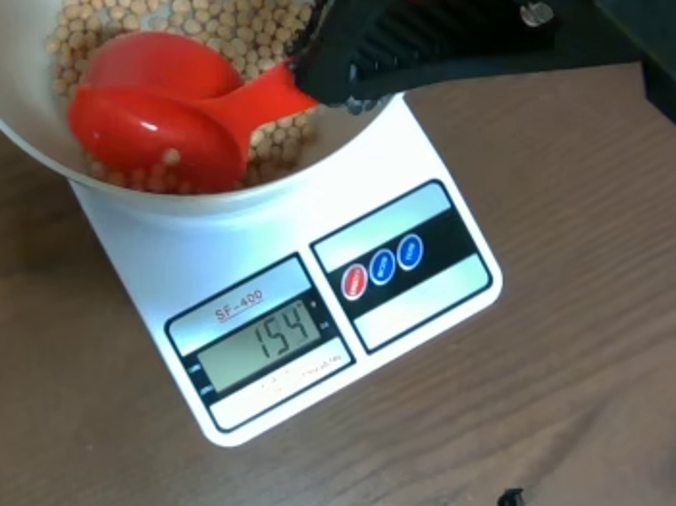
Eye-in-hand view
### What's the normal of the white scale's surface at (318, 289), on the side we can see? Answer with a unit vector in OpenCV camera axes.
[0.25, -0.18, -0.95]

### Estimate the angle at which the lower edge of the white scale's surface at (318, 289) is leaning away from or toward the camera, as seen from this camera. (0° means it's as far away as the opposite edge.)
7° toward

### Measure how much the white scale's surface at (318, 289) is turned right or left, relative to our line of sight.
13° right

